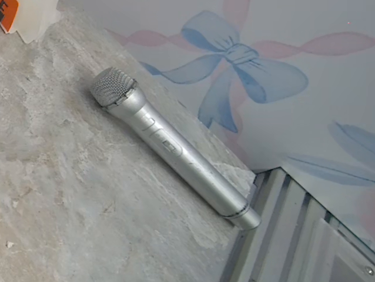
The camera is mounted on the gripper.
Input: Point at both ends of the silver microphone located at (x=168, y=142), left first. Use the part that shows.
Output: (x=99, y=74) and (x=254, y=227)
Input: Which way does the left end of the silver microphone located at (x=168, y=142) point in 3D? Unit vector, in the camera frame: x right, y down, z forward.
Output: (-0.58, -0.70, -0.42)
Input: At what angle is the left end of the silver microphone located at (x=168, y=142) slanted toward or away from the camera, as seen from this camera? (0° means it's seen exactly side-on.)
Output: Toward the camera by 25°.
